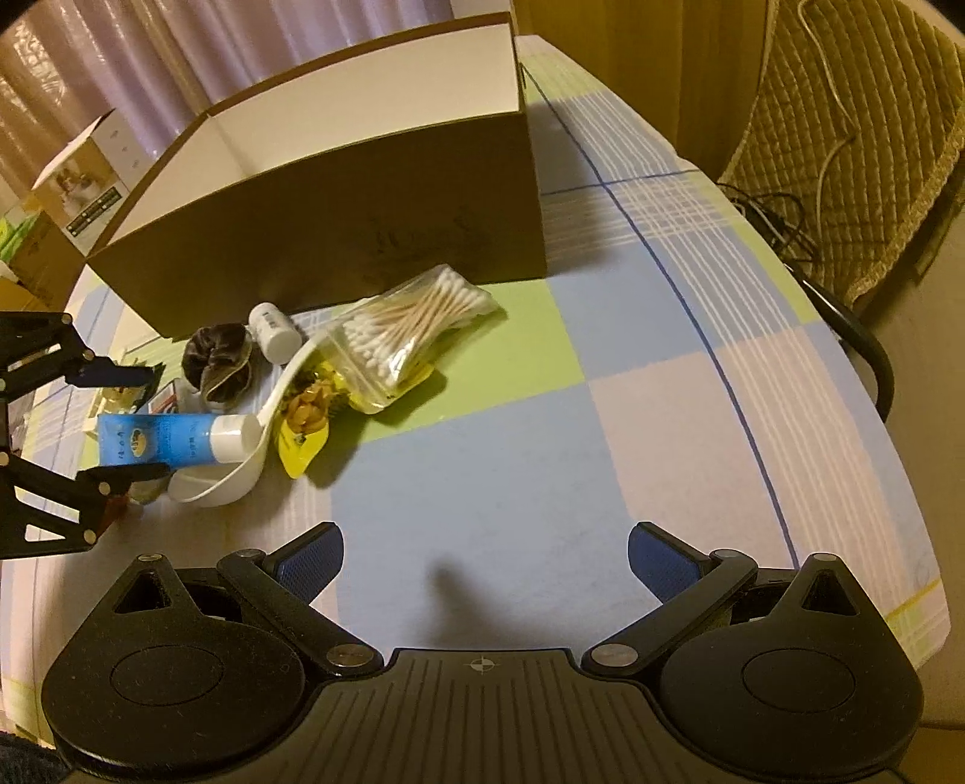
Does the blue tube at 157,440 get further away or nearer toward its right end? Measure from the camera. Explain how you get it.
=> Ends: right 217,440; left 98,440
Axis, left to right (right, down, forward): x=0.99, y=-0.03, z=-0.11
Result: nearer
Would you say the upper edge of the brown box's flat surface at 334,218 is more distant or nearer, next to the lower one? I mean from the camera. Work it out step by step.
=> Normal (right, down, forward): x=-0.02, y=0.88, z=-0.48
Result: nearer
